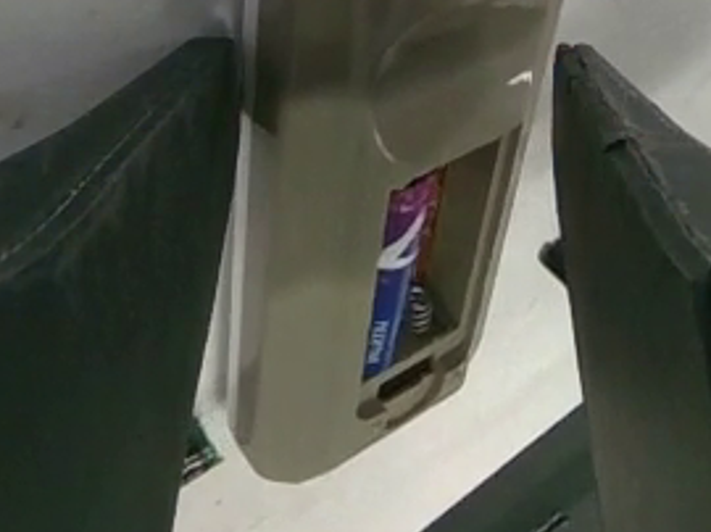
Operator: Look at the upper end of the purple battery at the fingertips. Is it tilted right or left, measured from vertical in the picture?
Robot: right
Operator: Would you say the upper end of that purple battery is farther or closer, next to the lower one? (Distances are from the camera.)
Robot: closer
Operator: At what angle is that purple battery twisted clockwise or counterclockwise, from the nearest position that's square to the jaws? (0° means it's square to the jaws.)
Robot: clockwise by 10 degrees
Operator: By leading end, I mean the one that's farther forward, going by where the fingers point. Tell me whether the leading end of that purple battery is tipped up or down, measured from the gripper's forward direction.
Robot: up
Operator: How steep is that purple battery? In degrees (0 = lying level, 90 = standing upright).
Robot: 2 degrees
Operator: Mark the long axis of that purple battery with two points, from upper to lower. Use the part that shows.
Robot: (417, 168) and (374, 377)
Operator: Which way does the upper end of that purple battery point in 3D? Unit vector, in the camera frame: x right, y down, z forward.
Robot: [0.12, -0.68, -0.72]
